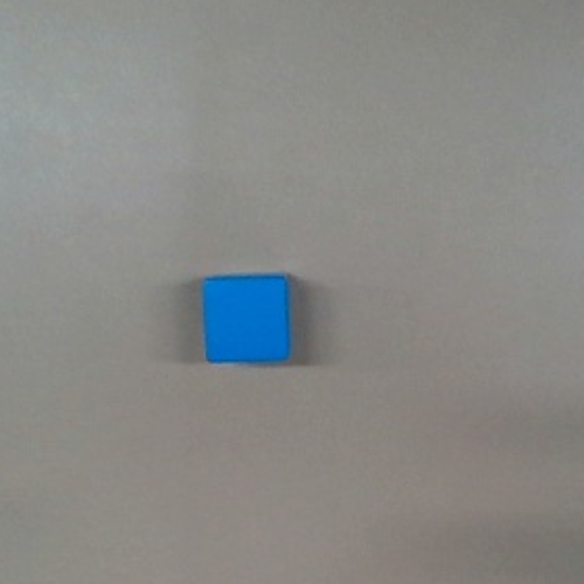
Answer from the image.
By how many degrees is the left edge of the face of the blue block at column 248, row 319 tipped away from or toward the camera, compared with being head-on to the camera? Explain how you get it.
Normal (right, down, forward): x=-0.01, y=0.08, z=-1.00
Result: Away by 4 degrees.
